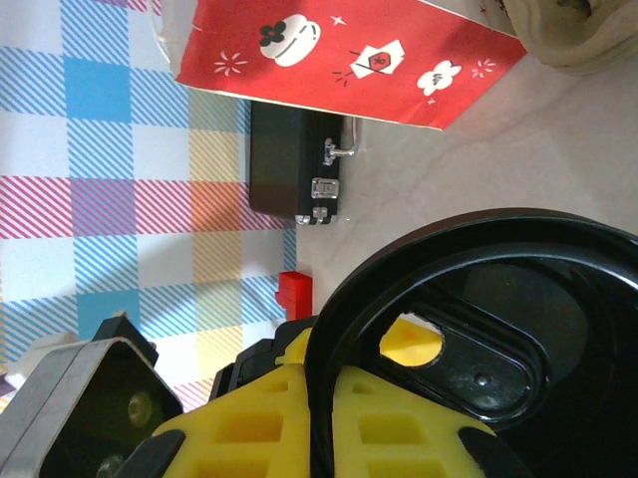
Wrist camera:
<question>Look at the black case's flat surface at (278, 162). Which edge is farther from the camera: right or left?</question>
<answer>the left edge</answer>
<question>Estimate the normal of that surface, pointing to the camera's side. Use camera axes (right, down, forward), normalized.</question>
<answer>(-0.86, 0.04, -0.51)</answer>
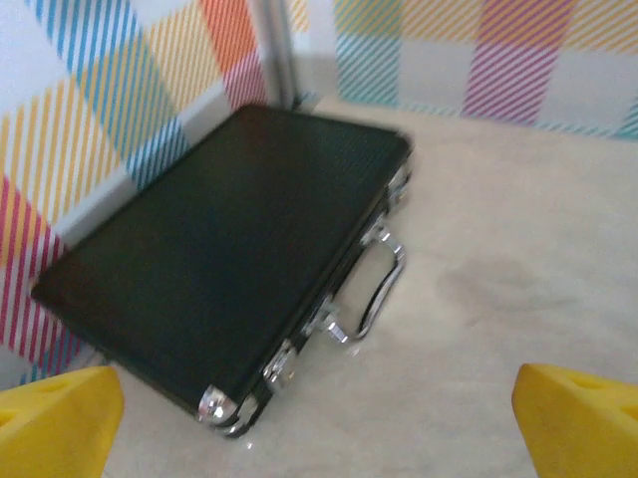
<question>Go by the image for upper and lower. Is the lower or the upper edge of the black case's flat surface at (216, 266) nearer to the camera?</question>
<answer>the lower edge</answer>
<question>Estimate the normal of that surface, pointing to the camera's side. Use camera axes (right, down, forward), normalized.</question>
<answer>(-0.11, -0.66, -0.75)</answer>
